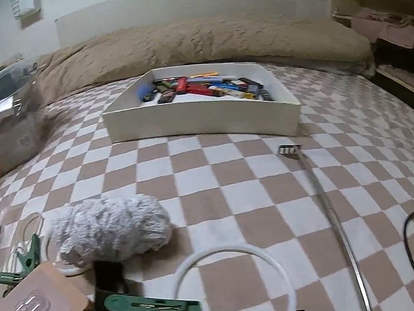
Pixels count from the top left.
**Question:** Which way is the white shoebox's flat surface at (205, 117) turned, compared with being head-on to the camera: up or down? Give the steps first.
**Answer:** Normal (right, down, forward): x=-0.03, y=0.53, z=-0.85
Result: Down.

